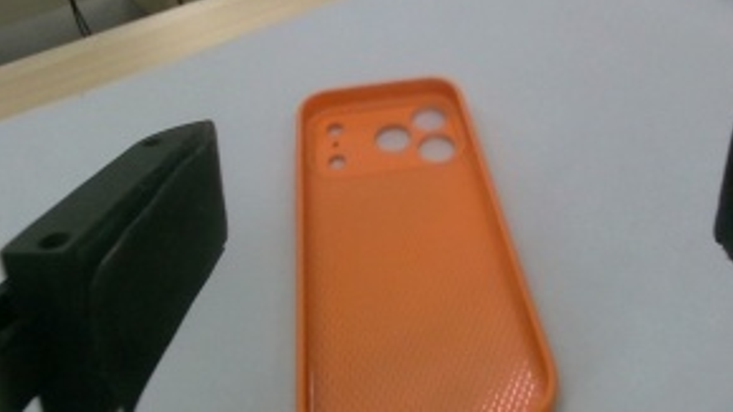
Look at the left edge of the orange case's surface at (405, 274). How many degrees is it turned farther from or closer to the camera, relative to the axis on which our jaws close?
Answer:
2° farther
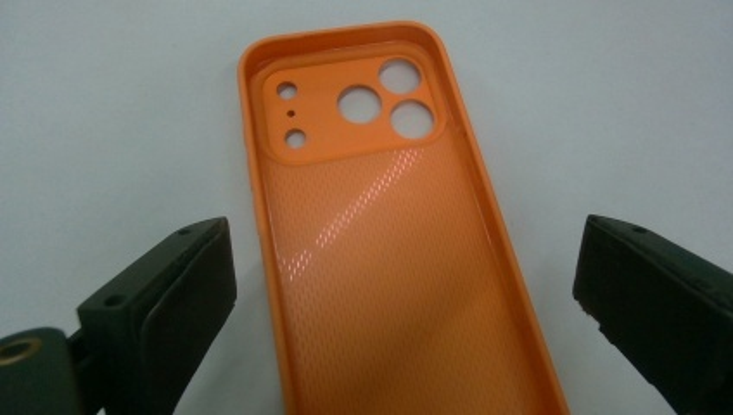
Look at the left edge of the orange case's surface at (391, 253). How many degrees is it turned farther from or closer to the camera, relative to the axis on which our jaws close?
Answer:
5° closer
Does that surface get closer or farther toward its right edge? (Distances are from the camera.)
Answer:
farther
